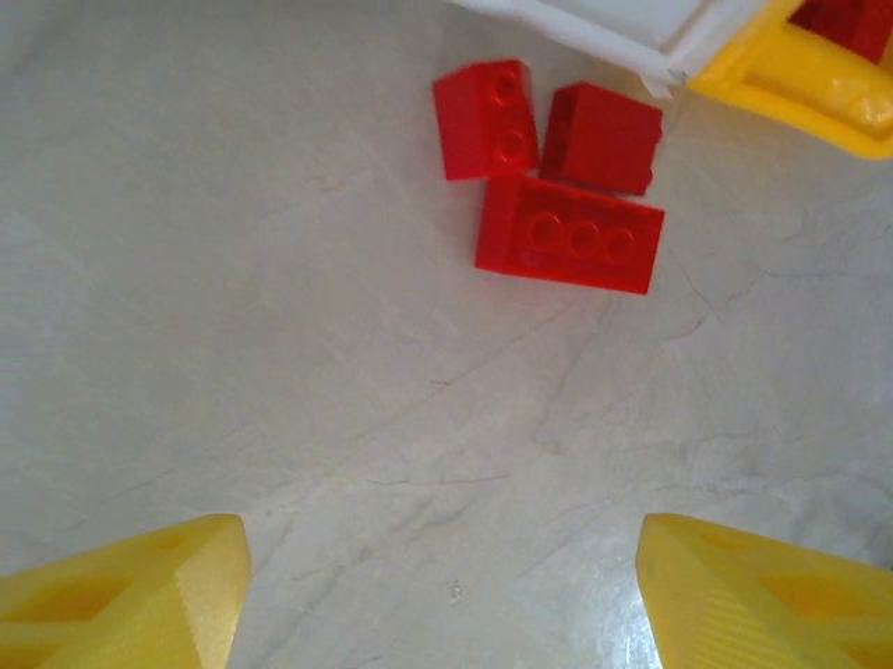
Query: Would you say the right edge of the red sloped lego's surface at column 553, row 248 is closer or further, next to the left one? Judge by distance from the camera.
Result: Further.
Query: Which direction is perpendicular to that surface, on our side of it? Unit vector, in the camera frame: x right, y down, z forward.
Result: (0.41, 0.19, -0.89)
